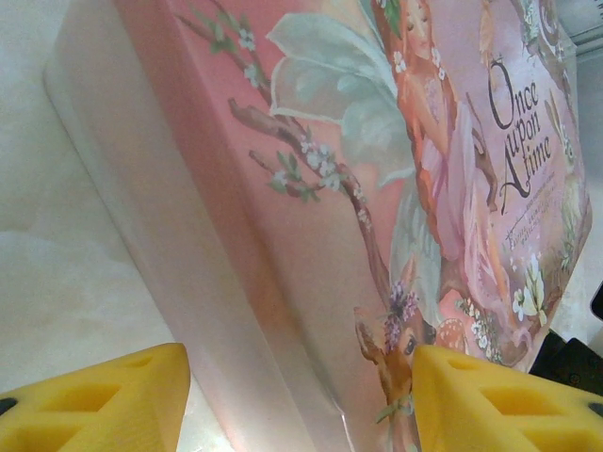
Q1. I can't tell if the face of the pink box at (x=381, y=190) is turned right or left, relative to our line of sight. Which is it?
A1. right

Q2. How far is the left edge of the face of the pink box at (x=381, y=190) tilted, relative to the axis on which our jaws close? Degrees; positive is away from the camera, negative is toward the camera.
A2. -41

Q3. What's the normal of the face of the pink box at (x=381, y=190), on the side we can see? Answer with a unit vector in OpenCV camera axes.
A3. x=0.66, y=-0.05, z=-0.75

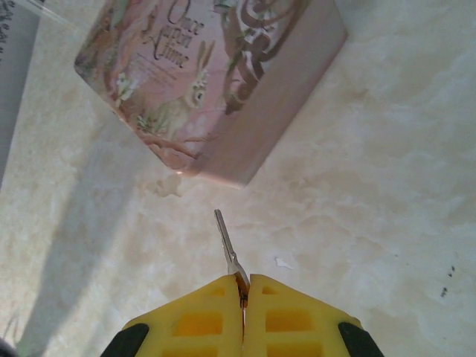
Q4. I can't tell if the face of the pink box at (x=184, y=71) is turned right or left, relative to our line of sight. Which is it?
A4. left

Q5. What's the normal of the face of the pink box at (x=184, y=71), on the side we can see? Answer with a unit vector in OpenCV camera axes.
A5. x=-0.55, y=-0.19, z=-0.82

